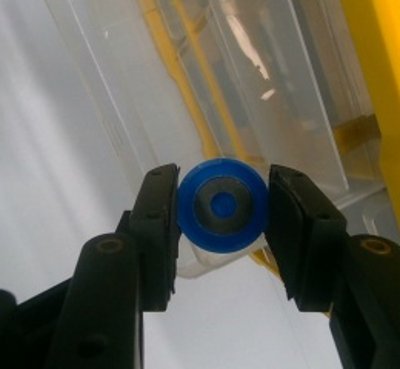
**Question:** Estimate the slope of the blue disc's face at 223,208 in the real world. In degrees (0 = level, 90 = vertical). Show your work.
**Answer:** Normal (right, down, forward): x=-0.01, y=0.01, z=-1.00
Up: x=0.23, y=0.12, z=-0.97
Result: 15°

